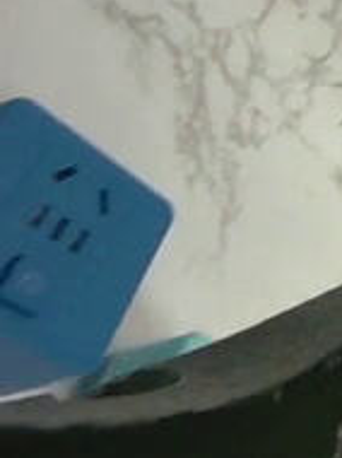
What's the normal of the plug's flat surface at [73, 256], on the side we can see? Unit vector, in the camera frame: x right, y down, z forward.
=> (0.68, -0.20, -0.70)
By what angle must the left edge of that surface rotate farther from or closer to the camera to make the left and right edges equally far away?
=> turn it 40° farther from the camera
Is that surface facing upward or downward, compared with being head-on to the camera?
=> upward
